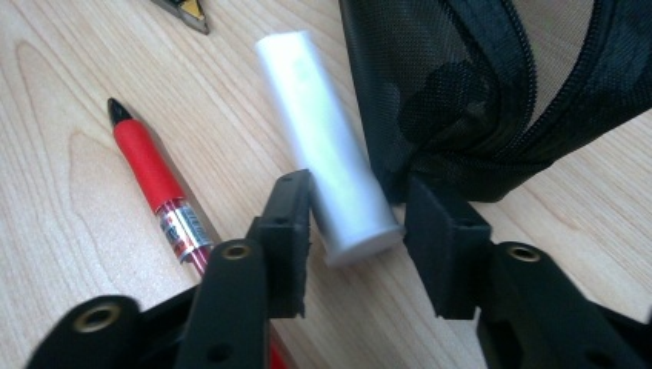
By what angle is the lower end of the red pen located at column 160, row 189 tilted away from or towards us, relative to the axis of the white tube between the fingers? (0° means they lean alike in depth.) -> towards us by 7 degrees
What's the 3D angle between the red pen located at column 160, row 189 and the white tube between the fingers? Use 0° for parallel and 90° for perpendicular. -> 14 degrees
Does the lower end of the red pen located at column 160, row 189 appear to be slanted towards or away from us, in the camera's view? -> towards us
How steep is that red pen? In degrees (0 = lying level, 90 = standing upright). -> 1 degree
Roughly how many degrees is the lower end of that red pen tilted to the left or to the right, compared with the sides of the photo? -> to the right by 29 degrees
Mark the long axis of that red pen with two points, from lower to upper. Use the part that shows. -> column 206, row 272 and column 110, row 98
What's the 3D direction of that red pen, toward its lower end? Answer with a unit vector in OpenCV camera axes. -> x=0.58, y=0.74, z=-0.33
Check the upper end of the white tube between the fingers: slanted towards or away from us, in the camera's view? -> away from us
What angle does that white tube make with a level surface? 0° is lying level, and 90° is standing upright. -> 3 degrees
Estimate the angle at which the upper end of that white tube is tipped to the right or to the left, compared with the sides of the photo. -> to the left by 24 degrees
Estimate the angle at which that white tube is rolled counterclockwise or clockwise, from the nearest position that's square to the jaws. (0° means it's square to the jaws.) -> counterclockwise by 28 degrees
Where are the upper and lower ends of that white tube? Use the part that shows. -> column 274, row 34 and column 373, row 254
